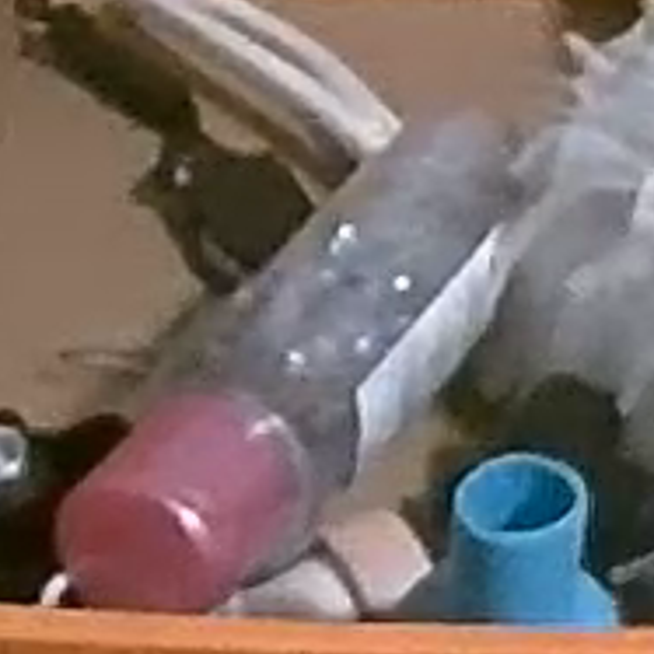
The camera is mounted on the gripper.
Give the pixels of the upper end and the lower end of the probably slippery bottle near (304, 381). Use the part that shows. (507, 120) and (96, 638)
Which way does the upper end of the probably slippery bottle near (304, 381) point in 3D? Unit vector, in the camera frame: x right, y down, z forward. (0.43, -0.53, 0.73)
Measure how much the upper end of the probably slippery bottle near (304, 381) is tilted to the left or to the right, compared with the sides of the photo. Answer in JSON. {"direction": "right", "degrees": 38}
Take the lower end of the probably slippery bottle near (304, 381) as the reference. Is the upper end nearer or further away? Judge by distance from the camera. Further away.
